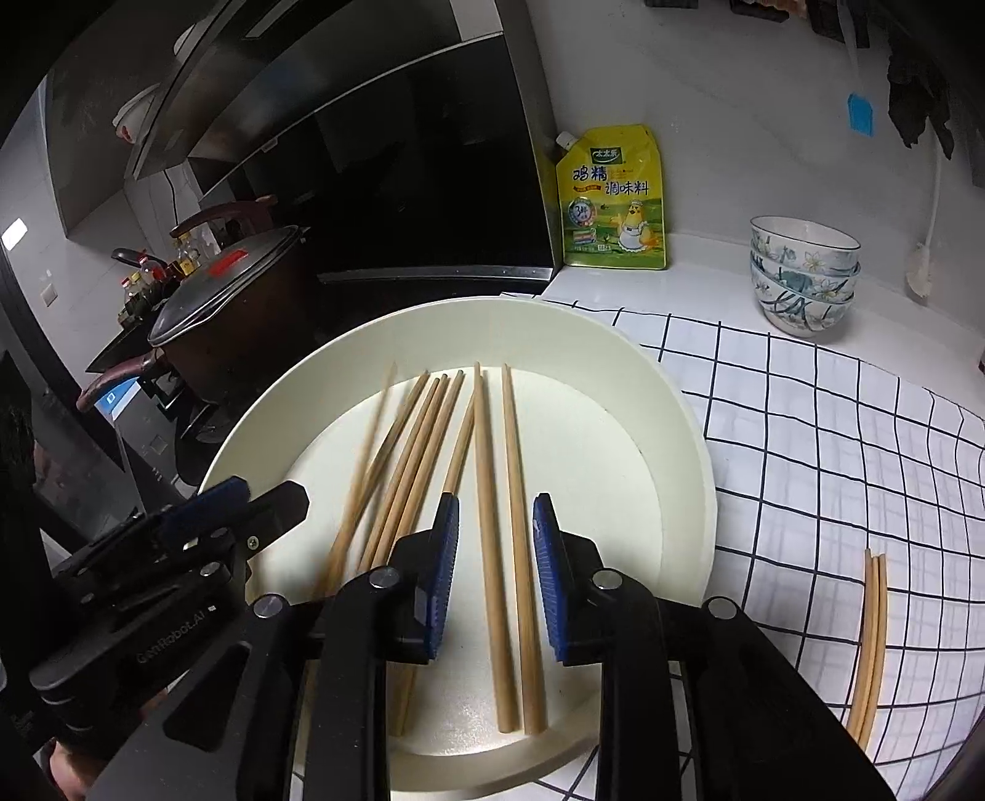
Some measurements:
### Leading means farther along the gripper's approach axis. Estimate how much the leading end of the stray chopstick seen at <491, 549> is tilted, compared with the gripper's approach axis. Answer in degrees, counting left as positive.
5

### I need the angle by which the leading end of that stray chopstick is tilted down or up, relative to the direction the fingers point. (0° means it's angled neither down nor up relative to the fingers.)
Up by 33°.

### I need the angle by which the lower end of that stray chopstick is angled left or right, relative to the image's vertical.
Right by 5°.

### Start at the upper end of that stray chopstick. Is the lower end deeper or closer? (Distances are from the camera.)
Closer.

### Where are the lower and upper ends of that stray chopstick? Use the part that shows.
<507, 732> and <476, 362>

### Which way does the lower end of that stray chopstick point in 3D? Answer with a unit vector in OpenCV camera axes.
x=0.07, y=0.70, z=-0.71

